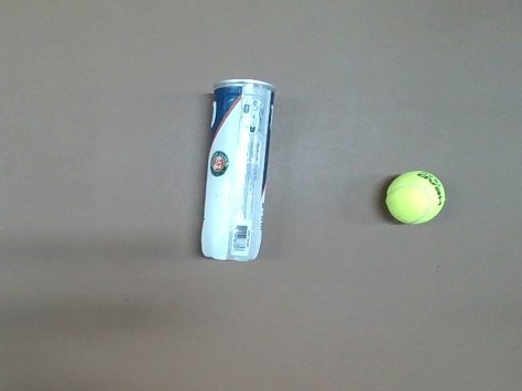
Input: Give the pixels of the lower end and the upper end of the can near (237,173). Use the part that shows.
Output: (230,260) and (245,80)
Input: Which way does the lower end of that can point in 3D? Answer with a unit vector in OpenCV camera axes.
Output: x=-0.08, y=1.00, z=0.00
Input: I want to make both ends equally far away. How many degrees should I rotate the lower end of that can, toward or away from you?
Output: turn it 3° away from me
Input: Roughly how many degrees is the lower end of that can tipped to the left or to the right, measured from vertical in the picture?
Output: 5° left
